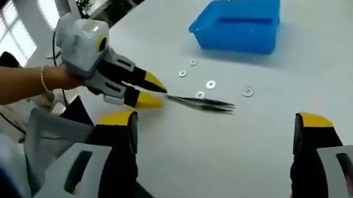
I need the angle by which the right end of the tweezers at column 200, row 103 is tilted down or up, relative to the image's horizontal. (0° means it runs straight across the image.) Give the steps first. Ends: right column 234, row 108; left column 167, row 97
Result: 10° down.
